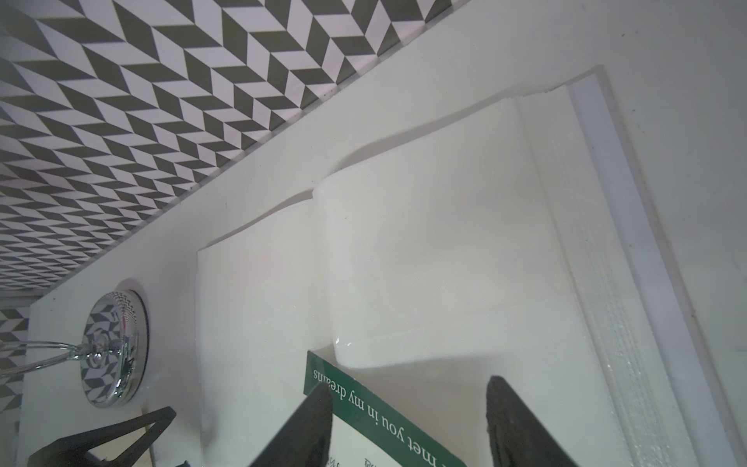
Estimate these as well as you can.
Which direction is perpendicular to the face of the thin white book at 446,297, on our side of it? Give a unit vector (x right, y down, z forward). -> [-0.46, -0.18, -0.87]
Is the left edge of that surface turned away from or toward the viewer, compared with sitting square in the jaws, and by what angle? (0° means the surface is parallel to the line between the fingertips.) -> 25° away
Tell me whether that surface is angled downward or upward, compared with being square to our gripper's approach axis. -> up
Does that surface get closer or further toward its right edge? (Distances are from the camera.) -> closer
